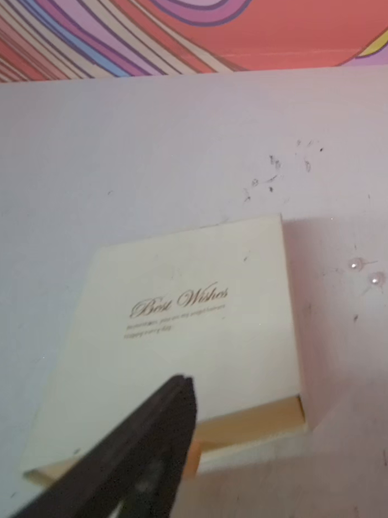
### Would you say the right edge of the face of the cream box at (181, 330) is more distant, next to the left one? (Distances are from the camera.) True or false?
False

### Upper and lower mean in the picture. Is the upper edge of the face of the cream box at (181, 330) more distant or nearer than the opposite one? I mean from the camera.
More distant

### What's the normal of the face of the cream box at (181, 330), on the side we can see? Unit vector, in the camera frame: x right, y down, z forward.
[-0.31, -0.65, -0.70]

